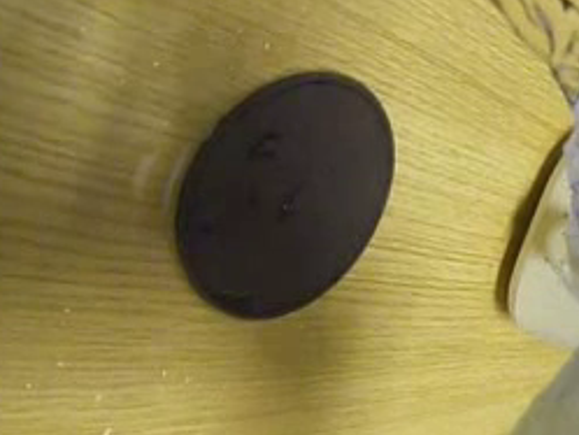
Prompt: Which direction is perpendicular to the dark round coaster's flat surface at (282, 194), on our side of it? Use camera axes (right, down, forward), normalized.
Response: (0.58, 0.32, -0.75)

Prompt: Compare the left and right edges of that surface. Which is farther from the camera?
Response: The right edge

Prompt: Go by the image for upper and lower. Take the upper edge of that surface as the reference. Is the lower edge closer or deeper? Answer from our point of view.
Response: Deeper

